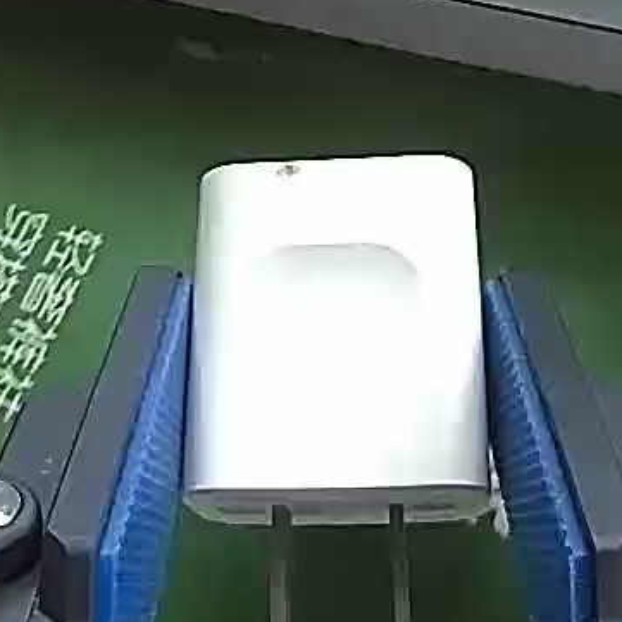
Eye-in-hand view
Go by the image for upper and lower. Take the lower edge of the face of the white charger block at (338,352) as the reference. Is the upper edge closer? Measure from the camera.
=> No
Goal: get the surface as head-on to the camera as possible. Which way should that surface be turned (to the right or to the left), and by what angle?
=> Turn it 3 degrees right
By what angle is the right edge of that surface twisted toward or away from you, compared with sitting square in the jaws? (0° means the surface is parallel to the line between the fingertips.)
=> 4 degrees toward
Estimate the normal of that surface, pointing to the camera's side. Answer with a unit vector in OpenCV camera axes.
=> (-0.08, -0.35, -0.93)
